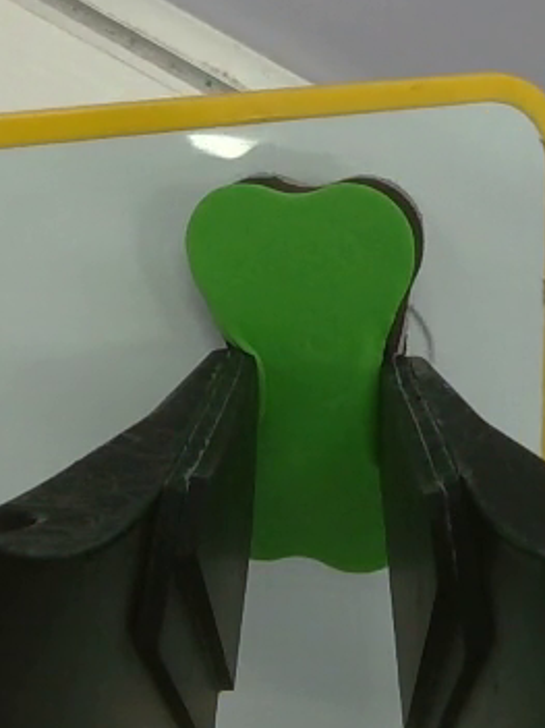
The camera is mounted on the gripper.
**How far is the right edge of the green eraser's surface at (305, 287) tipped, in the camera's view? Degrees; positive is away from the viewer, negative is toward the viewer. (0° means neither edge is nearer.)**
-7

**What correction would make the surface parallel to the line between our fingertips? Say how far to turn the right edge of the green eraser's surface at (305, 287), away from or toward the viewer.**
turn it away from the viewer by 6 deg

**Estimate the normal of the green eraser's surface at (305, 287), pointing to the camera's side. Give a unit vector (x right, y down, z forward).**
(-0.15, 0.22, -0.96)

